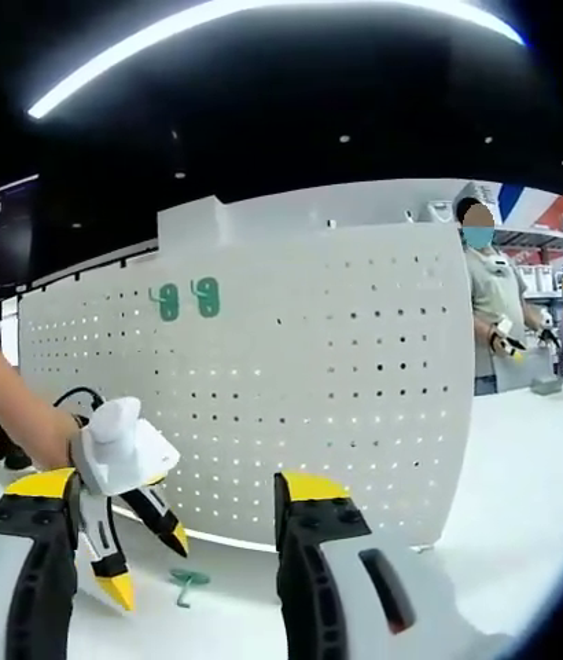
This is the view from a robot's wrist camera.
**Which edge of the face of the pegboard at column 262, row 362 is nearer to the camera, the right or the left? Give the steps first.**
Normal (right, down, forward): [-0.17, -0.02, -0.99]
Result: The right edge.

